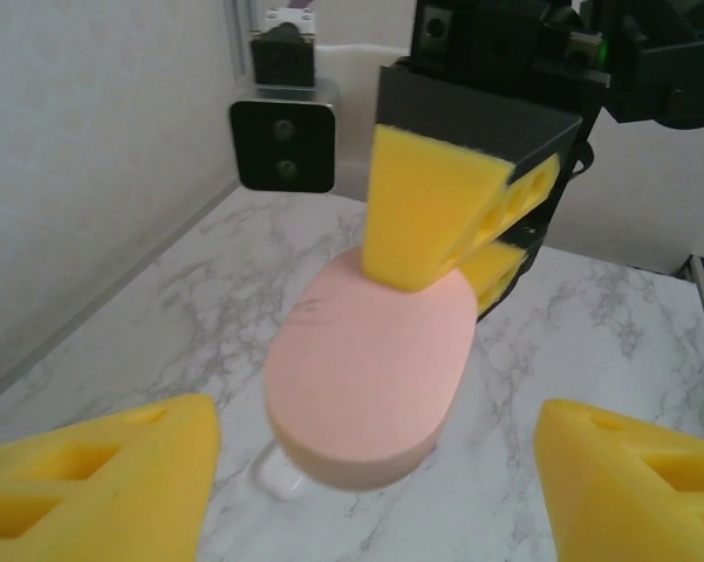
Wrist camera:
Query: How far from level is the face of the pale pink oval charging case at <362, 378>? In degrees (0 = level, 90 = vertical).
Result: 7 degrees
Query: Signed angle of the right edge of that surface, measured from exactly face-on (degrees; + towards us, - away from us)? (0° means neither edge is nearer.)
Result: -2
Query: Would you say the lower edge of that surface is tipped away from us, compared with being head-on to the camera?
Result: no
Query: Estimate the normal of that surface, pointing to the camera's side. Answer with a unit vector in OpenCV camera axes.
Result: x=0.02, y=-0.66, z=-0.75
